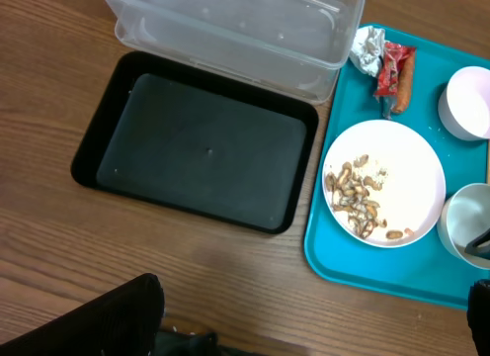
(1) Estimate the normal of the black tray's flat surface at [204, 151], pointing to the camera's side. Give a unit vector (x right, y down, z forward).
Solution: x=-0.03, y=-0.22, z=-0.98
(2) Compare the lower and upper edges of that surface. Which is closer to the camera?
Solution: The lower edge
